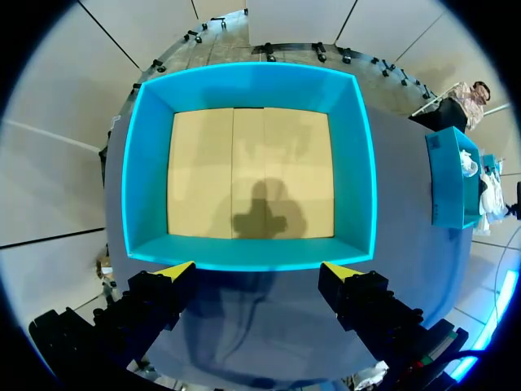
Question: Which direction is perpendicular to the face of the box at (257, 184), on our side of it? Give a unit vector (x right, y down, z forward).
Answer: x=0.02, y=-0.03, z=-1.00

